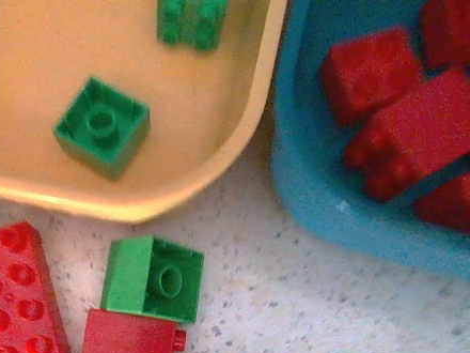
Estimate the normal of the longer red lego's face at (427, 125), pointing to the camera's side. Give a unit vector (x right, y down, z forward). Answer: x=0.12, y=-0.35, z=-0.93
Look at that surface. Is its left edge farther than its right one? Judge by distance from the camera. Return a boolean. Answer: False
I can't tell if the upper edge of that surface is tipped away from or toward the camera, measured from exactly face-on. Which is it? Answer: Away
